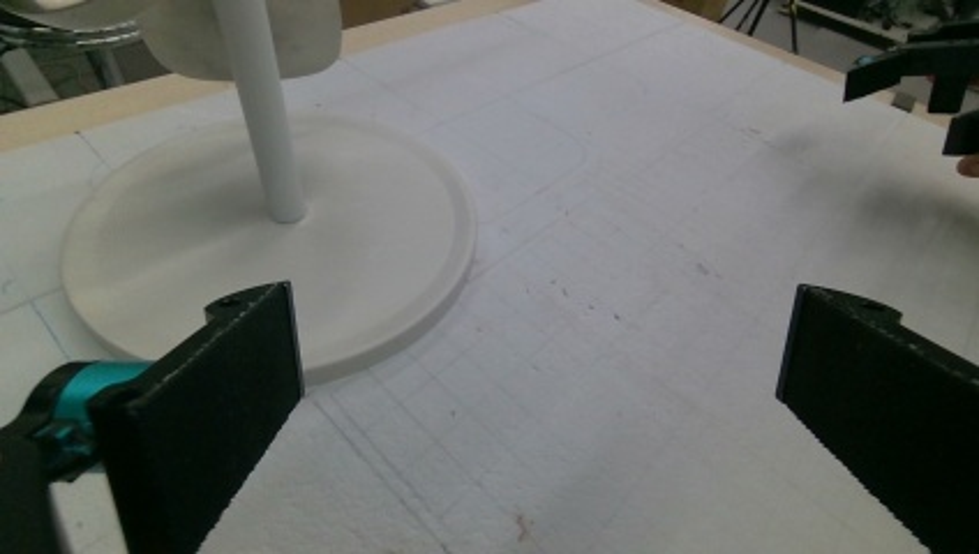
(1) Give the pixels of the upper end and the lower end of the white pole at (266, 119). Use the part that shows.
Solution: (241, 0) and (289, 223)
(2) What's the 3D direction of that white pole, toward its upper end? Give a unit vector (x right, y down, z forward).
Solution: (0.11, -0.71, -0.70)
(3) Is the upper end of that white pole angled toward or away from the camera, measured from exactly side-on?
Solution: toward
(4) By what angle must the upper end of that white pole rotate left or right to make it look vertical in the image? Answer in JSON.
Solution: {"turn": "right", "degrees": 12}
